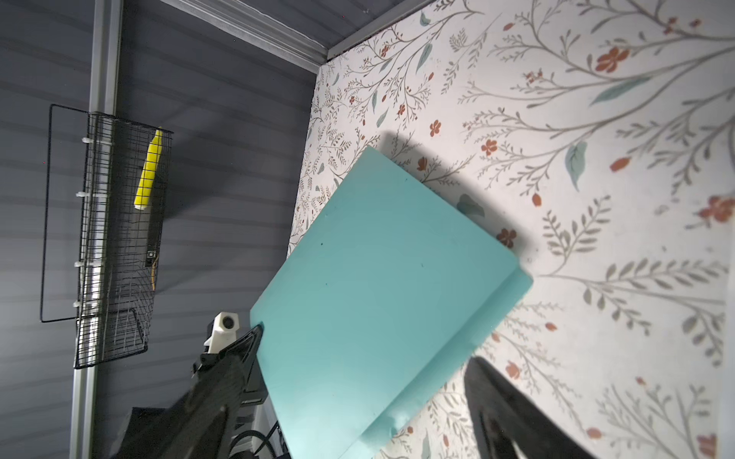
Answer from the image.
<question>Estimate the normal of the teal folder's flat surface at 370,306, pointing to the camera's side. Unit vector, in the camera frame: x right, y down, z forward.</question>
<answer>x=-0.63, y=-0.26, z=-0.73</answer>
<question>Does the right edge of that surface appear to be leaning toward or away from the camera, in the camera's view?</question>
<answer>toward</answer>
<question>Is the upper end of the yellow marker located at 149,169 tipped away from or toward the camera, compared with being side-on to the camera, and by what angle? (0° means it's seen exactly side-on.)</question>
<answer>5 degrees toward</answer>
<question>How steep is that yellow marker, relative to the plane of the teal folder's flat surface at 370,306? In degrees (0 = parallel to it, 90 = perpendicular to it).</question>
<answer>5 degrees</answer>
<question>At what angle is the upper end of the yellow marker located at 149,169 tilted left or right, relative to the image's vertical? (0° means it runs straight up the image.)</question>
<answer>15 degrees right</answer>
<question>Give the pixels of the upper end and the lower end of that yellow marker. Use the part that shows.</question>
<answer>160,130 and 139,209</answer>
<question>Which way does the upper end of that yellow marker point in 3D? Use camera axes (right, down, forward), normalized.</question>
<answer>x=0.31, y=-0.95, z=-0.05</answer>
